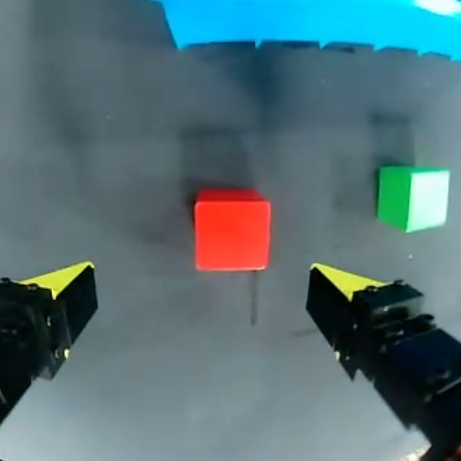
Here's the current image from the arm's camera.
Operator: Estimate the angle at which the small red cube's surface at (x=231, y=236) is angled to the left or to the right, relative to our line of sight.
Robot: 5 deg to the right
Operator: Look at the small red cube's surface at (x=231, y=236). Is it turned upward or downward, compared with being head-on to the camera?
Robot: Downward
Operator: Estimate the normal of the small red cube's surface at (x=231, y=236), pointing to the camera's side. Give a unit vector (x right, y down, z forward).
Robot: x=0.08, y=0.29, z=-0.95
